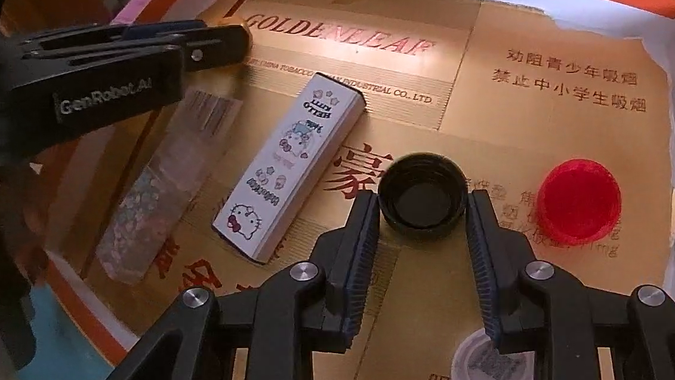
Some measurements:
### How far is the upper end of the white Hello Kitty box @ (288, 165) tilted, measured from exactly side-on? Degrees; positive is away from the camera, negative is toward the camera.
6

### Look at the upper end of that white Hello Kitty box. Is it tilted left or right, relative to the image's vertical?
right

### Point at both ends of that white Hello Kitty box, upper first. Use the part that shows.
(343, 80) and (237, 251)

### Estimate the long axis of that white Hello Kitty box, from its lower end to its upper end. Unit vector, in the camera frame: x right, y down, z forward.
x=0.50, y=-0.86, z=0.12

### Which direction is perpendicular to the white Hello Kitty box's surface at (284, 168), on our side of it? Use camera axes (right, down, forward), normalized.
x=-0.29, y=-0.29, z=-0.91

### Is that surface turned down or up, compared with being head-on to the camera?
up

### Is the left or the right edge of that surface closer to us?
right

